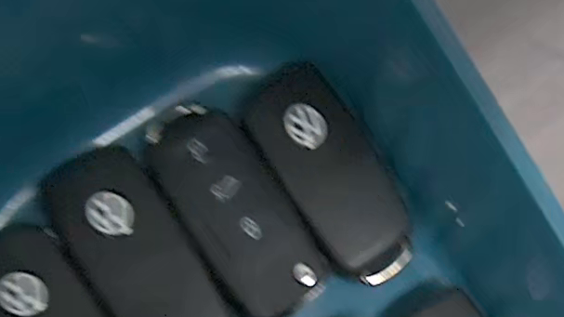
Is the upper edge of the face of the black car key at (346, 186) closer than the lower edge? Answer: No
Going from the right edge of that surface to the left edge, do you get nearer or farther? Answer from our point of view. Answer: Nearer
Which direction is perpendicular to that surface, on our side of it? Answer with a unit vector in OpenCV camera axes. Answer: (0.11, -0.35, -0.93)
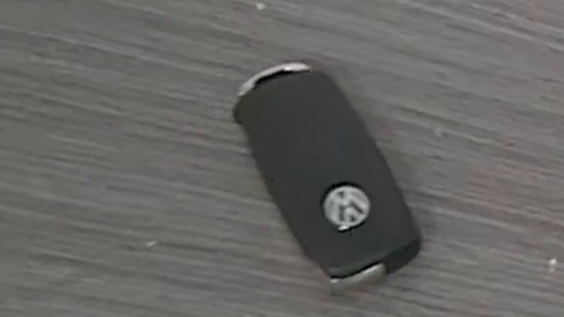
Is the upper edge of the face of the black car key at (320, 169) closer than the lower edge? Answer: No
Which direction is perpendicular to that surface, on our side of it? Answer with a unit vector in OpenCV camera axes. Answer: (-0.13, -0.51, -0.85)
